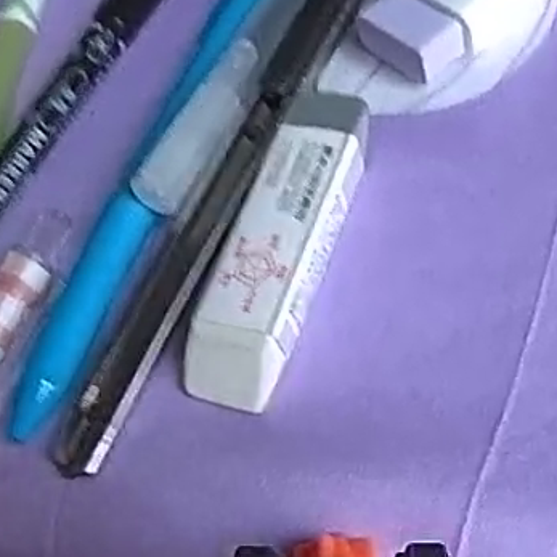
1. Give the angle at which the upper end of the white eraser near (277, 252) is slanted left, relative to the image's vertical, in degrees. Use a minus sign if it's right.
-23
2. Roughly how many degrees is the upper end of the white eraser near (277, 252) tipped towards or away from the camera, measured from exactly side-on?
away by 25°
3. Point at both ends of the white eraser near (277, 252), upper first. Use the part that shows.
(343, 98) and (213, 406)
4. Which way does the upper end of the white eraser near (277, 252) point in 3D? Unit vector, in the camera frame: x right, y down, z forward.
x=0.35, y=-0.85, z=0.39
